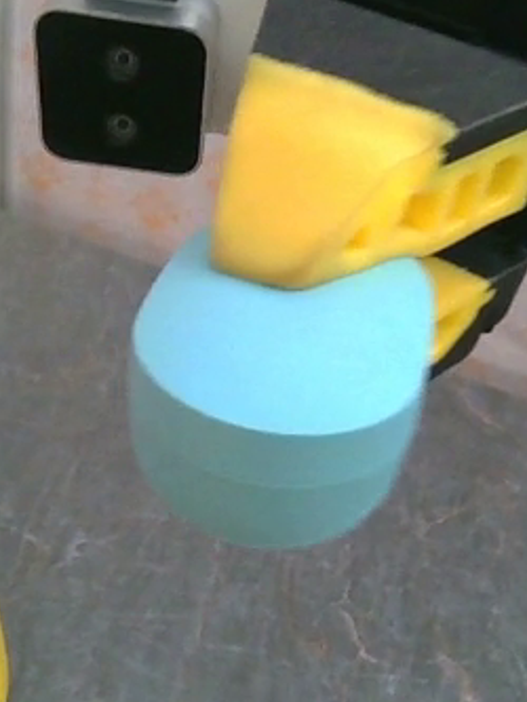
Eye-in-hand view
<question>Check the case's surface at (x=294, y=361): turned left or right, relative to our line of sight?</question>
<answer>Right.</answer>
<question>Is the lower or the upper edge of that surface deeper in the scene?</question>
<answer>The upper edge.</answer>
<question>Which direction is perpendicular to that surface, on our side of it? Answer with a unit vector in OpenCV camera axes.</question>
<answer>(0.08, -0.73, -0.68)</answer>
